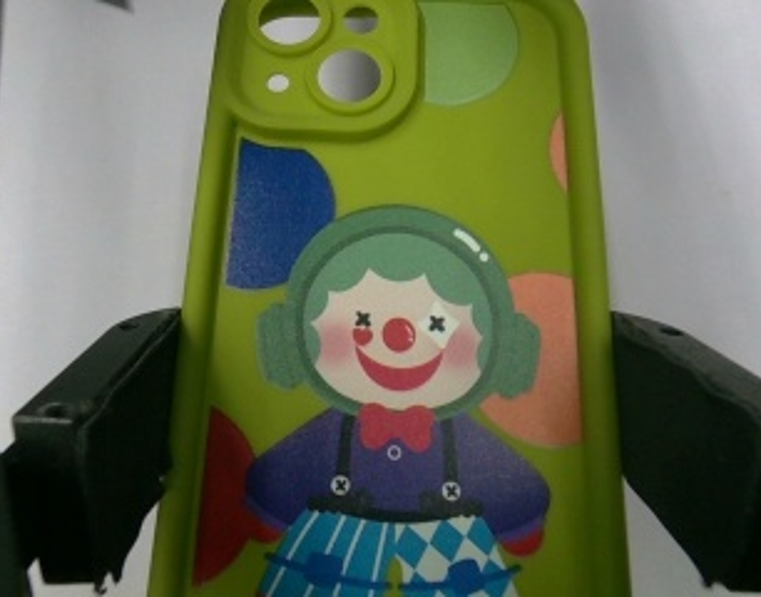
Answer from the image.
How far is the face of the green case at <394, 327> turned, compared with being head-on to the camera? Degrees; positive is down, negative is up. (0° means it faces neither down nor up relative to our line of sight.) -12
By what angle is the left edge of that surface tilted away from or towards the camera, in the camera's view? Towards by 6 degrees
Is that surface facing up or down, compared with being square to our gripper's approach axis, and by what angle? Up by 33 degrees
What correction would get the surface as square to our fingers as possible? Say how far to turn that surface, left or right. Turn it right by 1 degree
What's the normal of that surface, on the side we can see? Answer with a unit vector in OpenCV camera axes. x=0.07, y=-0.26, z=-0.96
